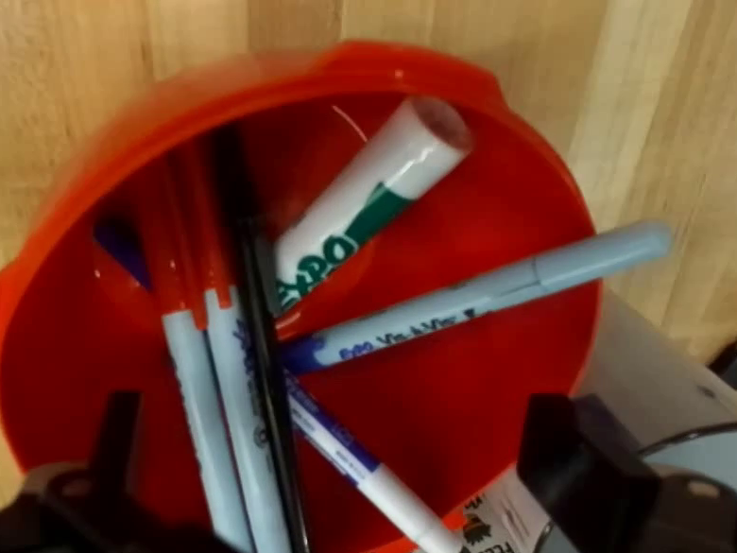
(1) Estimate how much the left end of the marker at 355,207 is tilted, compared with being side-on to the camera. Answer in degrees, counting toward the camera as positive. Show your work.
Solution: Ends: left 267,294; right 453,109
Axis, right to left (right, down, forward): (-0.63, 0.55, 0.54)
Result: -31
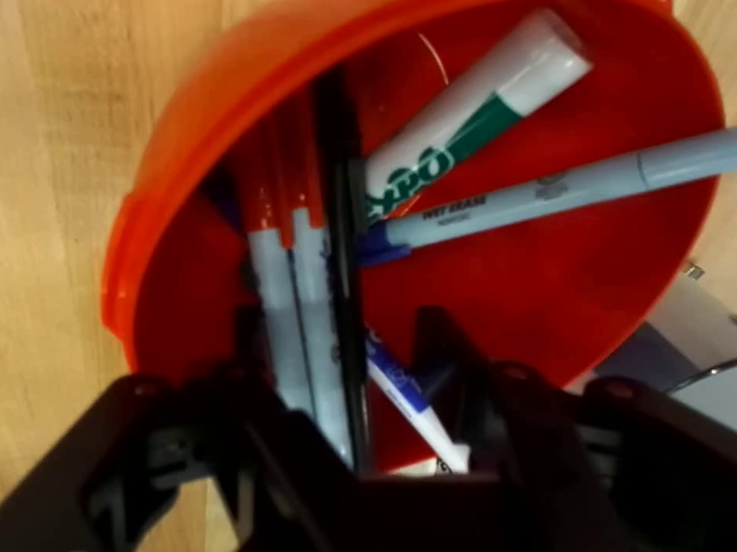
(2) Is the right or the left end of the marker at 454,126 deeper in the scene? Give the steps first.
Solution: Ends: right 573,33; left 356,203
Axis, left to right (right, down, forward): (0.74, -0.51, -0.43)
Result: the left end
